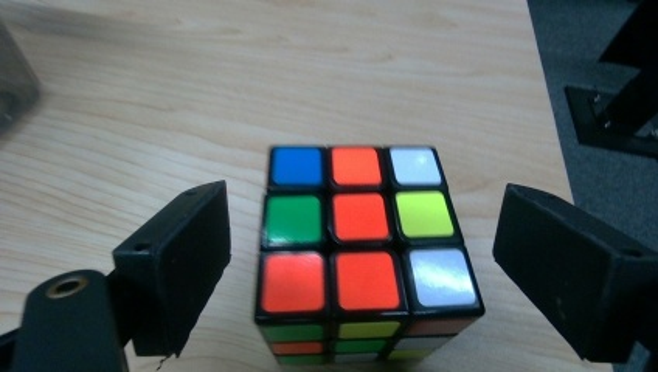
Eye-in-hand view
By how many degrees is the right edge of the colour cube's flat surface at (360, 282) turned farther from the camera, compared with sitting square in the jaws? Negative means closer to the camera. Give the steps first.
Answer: Normal (right, down, forward): (0.02, -0.59, -0.81)
Line between the fingertips: (1.00, 0.01, 0.01)
Result: 0
